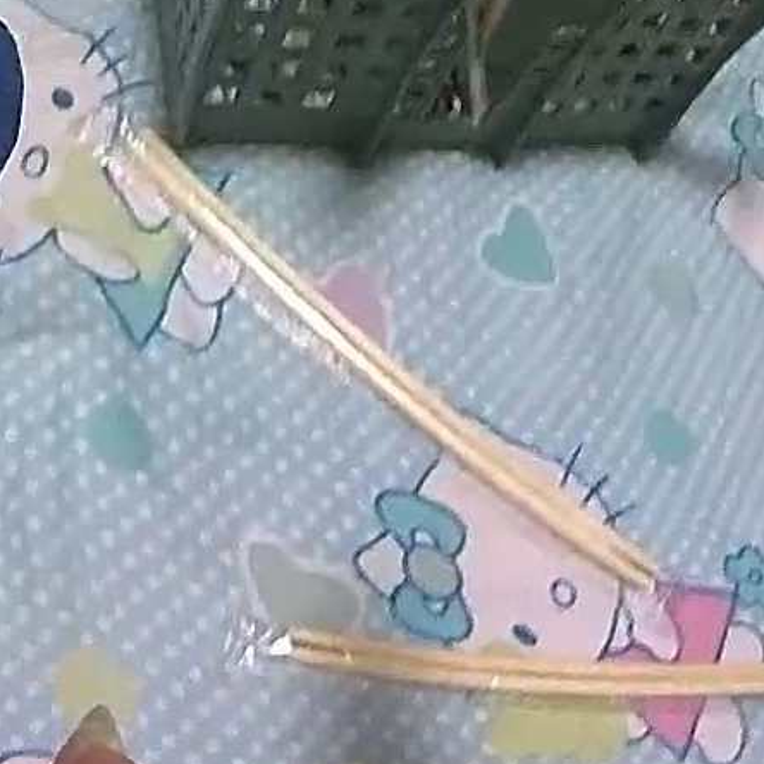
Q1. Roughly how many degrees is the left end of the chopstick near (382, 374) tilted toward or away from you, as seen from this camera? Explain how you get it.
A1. Ends: left (132, 134); right (655, 584)
Axis, right to left (right, down, forward): (-0.73, -0.68, -0.02)
Result: 1° toward

